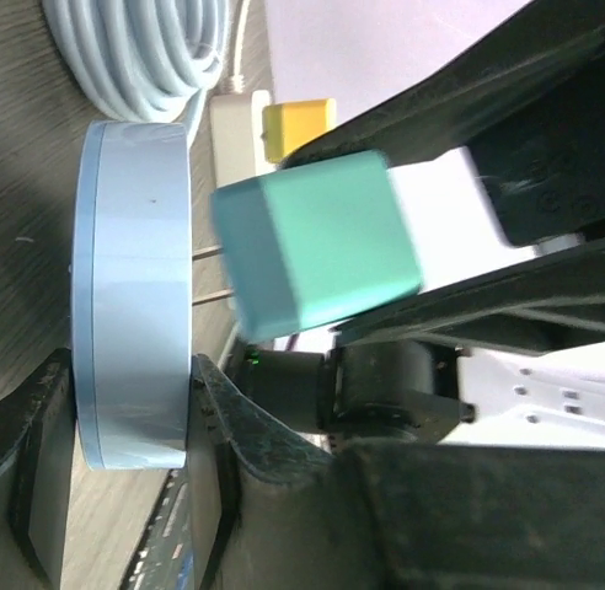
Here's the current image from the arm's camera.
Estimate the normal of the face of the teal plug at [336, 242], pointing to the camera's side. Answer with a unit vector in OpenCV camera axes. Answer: (0.20, -0.19, -0.96)
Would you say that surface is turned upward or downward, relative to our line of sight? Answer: Up
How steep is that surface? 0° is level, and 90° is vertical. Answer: 70°
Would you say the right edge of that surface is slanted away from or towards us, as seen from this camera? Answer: Away
